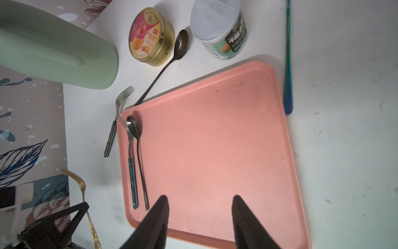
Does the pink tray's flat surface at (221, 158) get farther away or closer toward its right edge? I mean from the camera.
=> closer
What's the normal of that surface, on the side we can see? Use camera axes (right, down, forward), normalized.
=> (-0.48, -0.01, -0.88)
